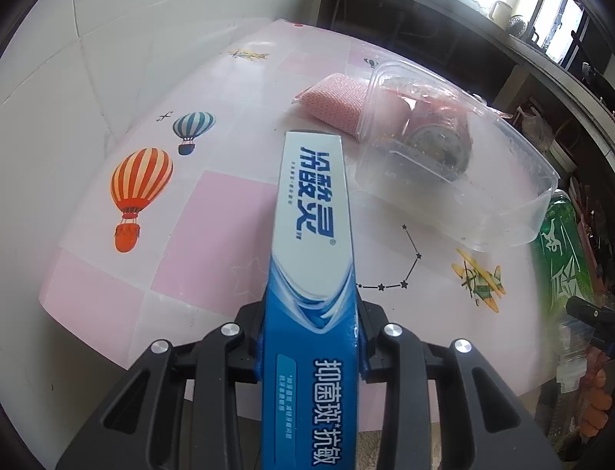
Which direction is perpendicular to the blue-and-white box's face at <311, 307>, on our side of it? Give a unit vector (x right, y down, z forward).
x=0.06, y=-0.49, z=-0.87
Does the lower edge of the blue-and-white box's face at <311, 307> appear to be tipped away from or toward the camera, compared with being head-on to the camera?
Toward.
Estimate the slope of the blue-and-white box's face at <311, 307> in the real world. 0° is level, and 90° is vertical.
6 deg.
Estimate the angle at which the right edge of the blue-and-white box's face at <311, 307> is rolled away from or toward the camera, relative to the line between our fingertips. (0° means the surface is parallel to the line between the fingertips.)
2 deg away.
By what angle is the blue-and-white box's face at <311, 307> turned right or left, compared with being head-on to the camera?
4 deg right.
